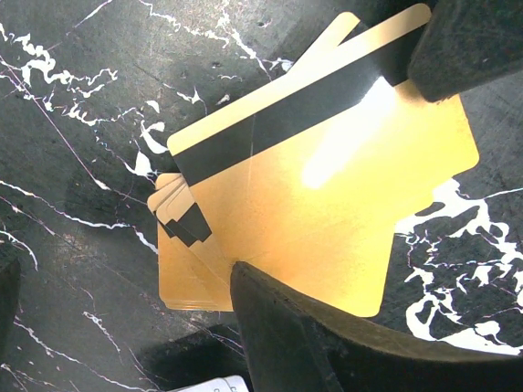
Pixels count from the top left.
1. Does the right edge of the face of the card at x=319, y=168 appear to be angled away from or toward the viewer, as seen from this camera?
Away.
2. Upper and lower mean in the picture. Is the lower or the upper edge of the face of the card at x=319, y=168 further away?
Lower.
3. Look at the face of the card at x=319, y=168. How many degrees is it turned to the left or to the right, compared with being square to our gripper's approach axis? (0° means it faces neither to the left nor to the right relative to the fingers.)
11° left.
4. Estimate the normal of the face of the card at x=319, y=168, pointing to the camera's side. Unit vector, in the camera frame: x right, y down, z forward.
x=0.14, y=0.29, z=-0.95
